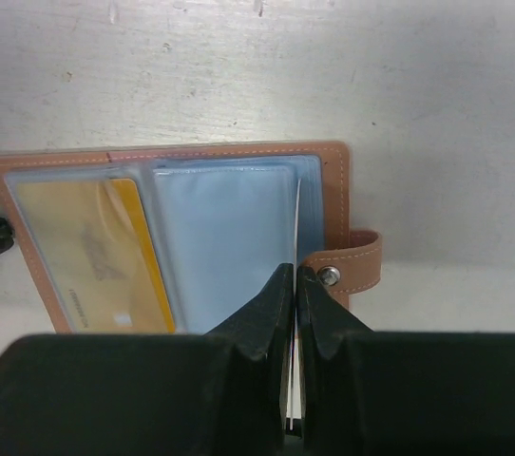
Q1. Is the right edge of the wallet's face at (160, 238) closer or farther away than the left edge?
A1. Closer.

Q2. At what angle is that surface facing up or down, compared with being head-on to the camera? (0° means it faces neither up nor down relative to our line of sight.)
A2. Down by 28 deg.

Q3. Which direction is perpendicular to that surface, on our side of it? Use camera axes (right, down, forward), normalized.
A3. x=-0.17, y=0.41, z=-0.89

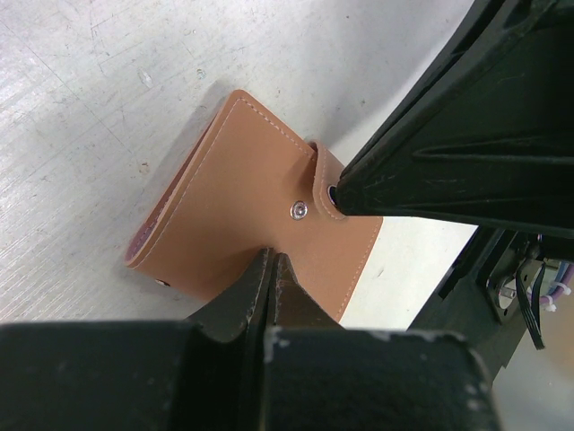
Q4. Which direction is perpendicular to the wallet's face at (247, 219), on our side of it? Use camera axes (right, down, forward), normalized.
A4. x=0.53, y=0.15, z=-0.83

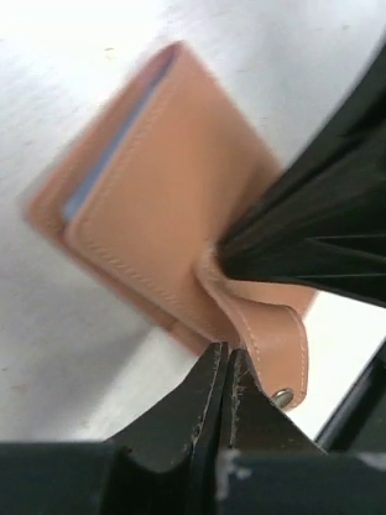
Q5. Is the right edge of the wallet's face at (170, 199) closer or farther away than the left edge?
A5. Farther away.

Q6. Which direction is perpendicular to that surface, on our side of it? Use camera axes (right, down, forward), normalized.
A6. x=0.60, y=0.04, z=-0.80

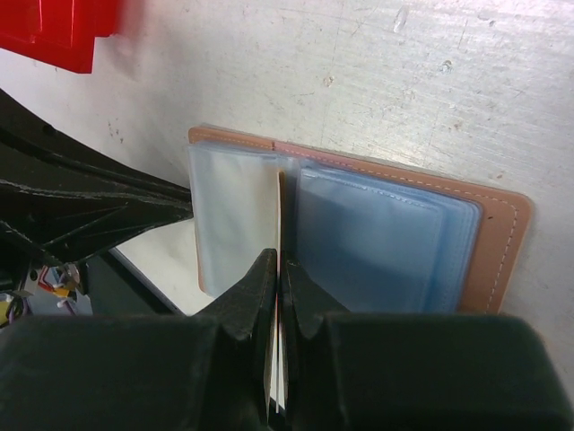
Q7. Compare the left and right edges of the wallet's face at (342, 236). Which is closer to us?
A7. Right.

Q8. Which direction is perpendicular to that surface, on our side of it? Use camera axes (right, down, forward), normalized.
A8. x=-0.63, y=0.29, z=-0.72

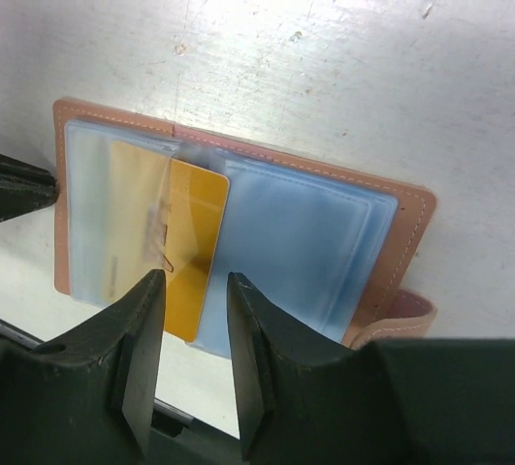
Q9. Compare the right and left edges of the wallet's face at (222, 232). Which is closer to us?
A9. Right.

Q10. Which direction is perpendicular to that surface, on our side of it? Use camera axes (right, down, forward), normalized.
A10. x=-0.20, y=0.38, z=-0.90

